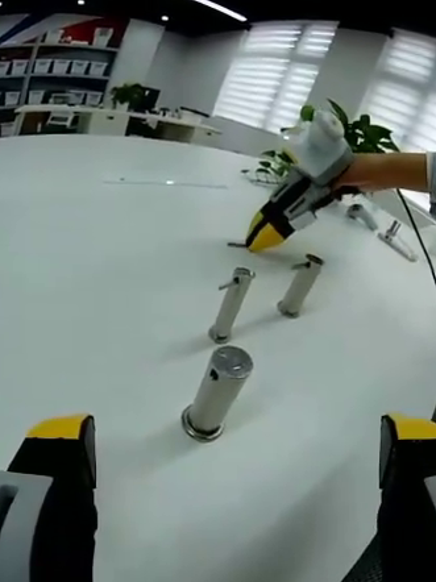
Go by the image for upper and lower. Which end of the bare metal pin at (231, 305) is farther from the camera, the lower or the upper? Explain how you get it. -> Ends: upper (245, 267); lower (216, 342)
Axis, lower to upper (right, down, forward): x=0.26, y=-0.78, z=-0.57
Result: The lower end
